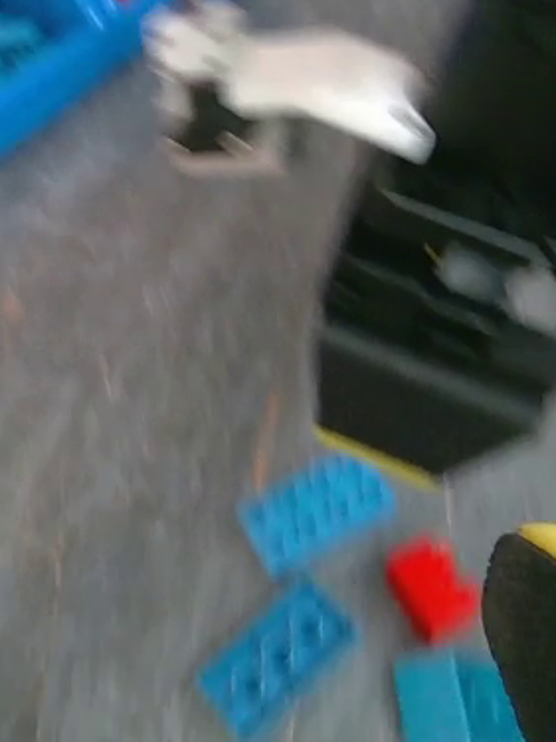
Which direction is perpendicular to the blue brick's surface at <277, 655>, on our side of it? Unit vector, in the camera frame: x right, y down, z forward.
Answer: [-0.02, -0.41, -0.91]
